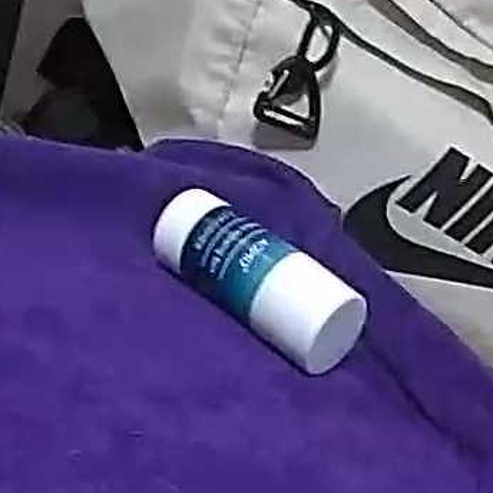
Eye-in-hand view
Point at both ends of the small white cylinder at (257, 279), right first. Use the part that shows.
(350, 349) and (159, 214)

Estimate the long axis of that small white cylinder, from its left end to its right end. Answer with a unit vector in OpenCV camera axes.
x=0.75, y=0.49, z=-0.45

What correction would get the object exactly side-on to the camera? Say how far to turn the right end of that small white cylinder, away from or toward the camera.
turn it away from the camera by 26°

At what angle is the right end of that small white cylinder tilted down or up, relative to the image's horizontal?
down by 35°

